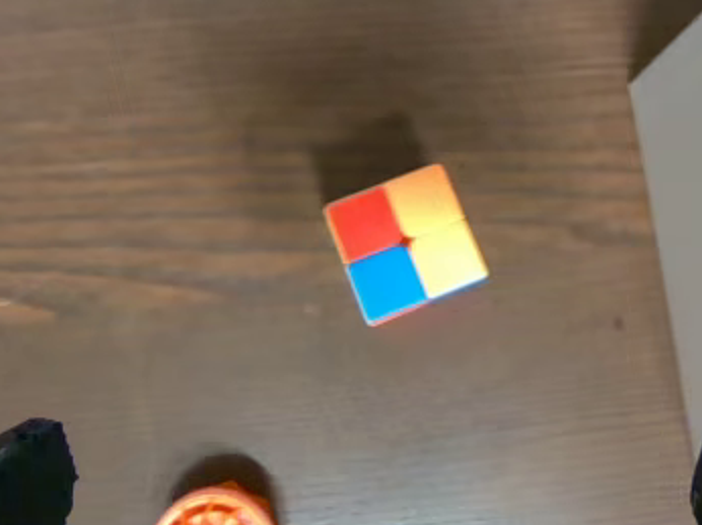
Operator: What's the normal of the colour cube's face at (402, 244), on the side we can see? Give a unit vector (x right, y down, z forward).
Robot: [0.00, -0.11, -0.99]
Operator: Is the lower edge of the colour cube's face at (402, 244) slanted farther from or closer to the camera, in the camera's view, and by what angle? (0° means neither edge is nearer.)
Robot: Closer to the camera by 8°.
